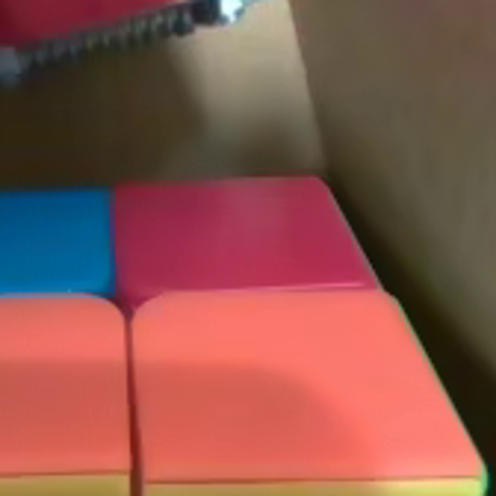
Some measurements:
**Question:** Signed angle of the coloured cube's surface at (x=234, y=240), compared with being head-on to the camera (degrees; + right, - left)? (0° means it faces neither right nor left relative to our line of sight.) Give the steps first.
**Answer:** Normal (right, down, forward): [0.05, -0.87, -0.50]
Result: 6

